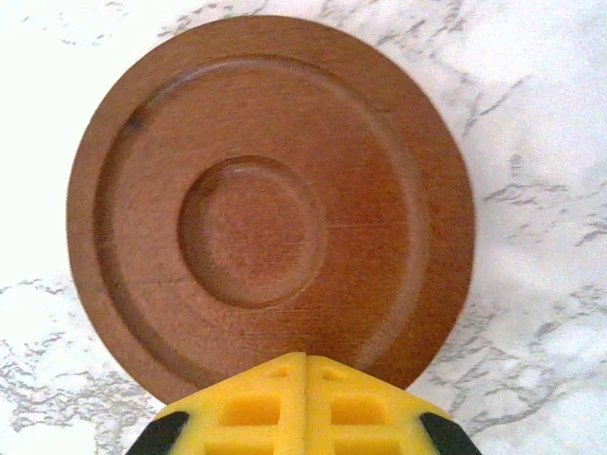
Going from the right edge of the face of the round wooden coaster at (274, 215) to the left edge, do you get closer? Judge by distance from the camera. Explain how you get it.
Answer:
Normal (right, down, forward): (-0.20, 0.09, -0.98)
Result: no
